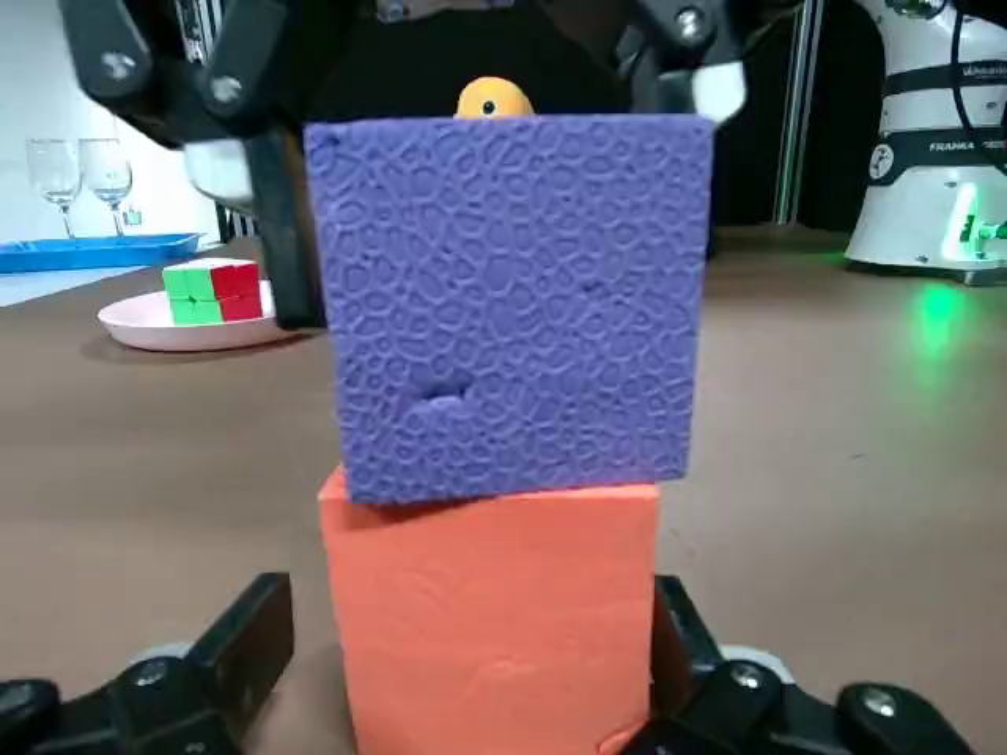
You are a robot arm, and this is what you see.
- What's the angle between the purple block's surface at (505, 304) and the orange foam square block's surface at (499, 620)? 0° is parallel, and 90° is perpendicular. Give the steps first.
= Normal (right, down, forward): [0.08, 0.27, -0.96]
Other normal: [0.00, 0.28, -0.96]
Result: 5°
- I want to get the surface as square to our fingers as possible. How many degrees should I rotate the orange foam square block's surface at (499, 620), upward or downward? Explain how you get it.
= Normal (right, down, forward): [0.00, 0.28, -0.96]
Fingers: [0.02, -0.11, 0.99]
Result: turn it up by 10°
